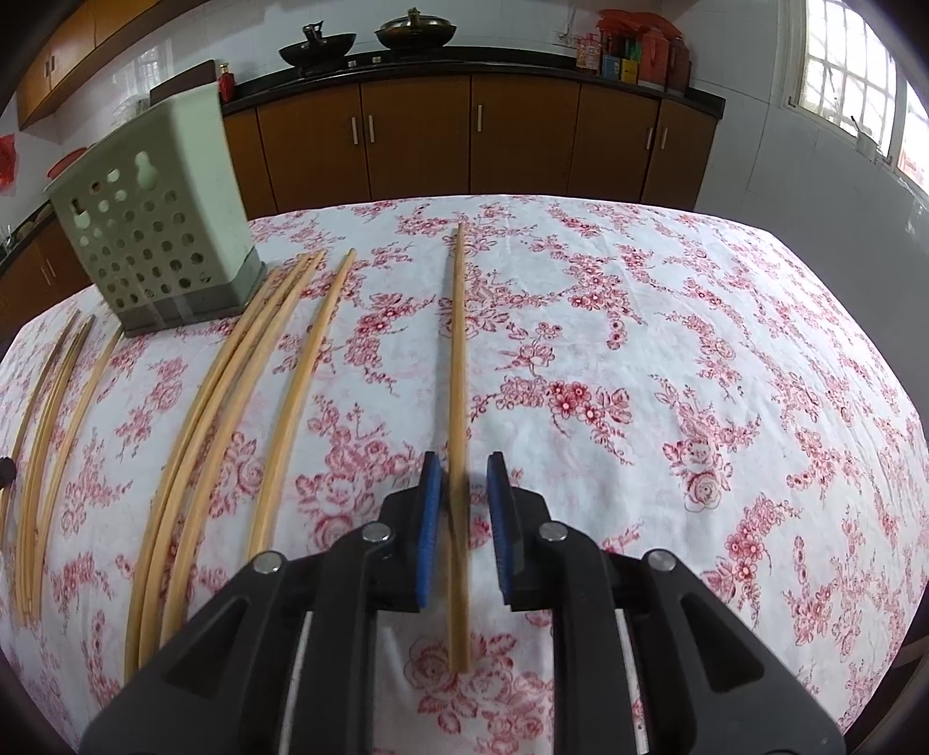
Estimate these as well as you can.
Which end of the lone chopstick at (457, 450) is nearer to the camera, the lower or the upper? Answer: Lower.
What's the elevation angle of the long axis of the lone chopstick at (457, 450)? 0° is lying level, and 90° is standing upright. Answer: 1 degree.
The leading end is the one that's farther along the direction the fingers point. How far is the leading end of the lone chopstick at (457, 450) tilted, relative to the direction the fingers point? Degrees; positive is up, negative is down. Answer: 36
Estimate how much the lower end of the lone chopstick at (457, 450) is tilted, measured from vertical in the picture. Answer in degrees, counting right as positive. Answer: 0
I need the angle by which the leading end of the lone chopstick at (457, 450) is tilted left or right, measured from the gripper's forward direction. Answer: Left by 1 degree.
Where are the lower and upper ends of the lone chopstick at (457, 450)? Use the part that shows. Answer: (458, 673) and (458, 223)
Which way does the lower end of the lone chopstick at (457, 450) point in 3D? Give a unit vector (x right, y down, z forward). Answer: (0.01, 0.77, -0.64)
